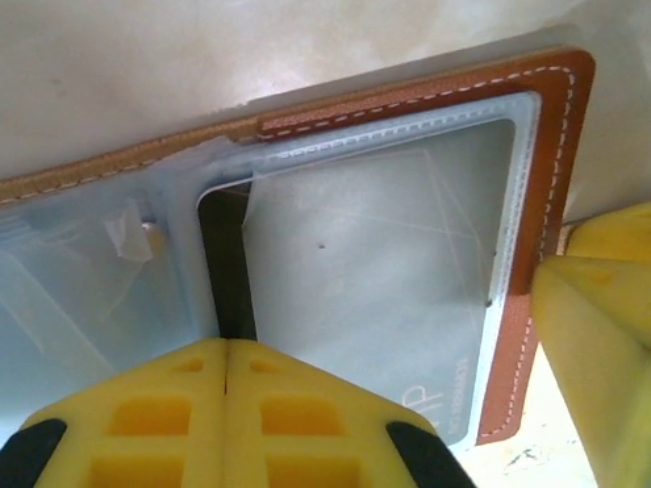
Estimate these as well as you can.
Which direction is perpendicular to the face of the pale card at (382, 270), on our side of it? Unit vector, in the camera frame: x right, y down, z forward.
[0.38, 0.55, -0.75]

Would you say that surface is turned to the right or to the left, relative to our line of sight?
Right.

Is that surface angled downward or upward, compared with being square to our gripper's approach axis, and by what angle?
Down by 1 degree.

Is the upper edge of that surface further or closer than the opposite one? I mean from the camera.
Closer.

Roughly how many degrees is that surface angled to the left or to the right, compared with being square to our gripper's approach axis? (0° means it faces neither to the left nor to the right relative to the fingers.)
Right by 13 degrees.

